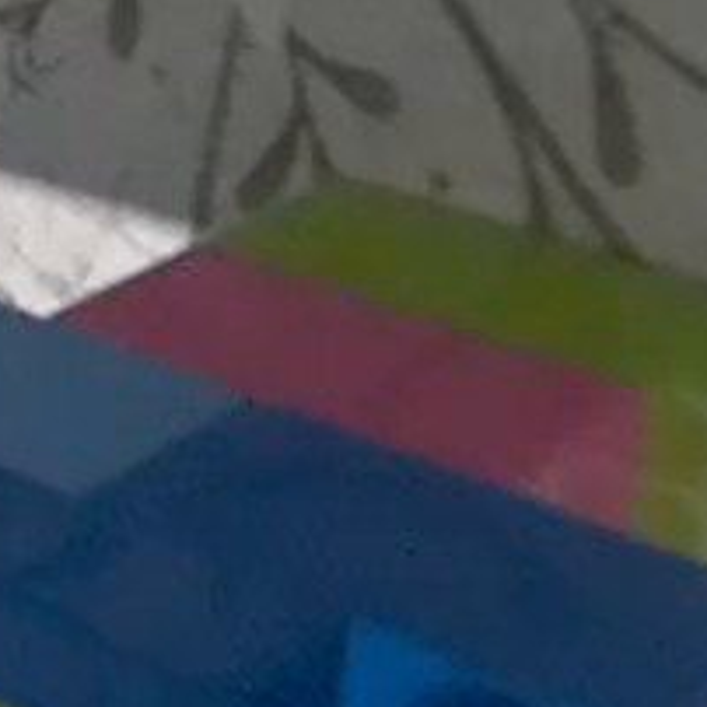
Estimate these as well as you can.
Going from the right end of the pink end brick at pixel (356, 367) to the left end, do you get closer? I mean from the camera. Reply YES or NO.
NO
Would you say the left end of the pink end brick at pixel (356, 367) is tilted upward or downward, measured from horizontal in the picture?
Upward.
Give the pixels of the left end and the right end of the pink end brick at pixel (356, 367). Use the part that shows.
(80, 273) and (654, 469)
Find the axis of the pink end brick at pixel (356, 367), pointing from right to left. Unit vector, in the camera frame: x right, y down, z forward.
[-0.91, -0.28, 0.31]
